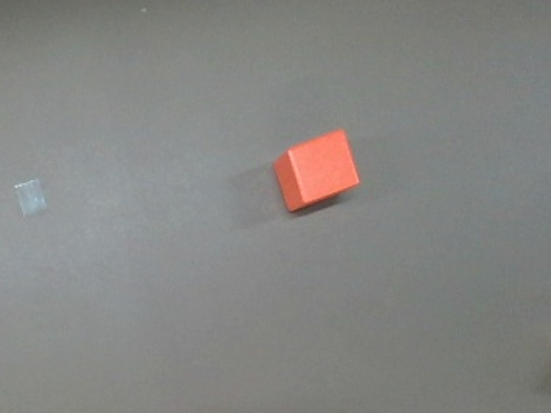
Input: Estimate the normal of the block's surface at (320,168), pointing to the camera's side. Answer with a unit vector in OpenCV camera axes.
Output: [0.24, -0.10, -0.97]
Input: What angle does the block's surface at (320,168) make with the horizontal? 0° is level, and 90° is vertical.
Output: 3 degrees
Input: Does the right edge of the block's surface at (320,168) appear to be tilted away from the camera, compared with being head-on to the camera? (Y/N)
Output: Y
